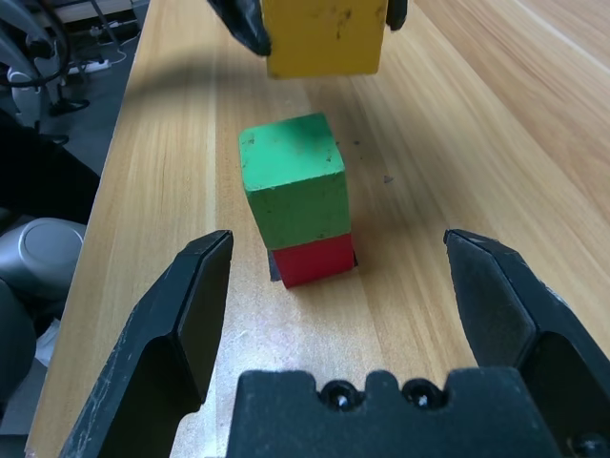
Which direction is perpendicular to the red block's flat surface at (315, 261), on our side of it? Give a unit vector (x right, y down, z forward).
(0.25, 0.73, -0.63)
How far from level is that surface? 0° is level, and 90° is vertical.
90°
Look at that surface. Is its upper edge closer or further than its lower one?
Closer
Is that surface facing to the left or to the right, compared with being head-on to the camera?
To the right
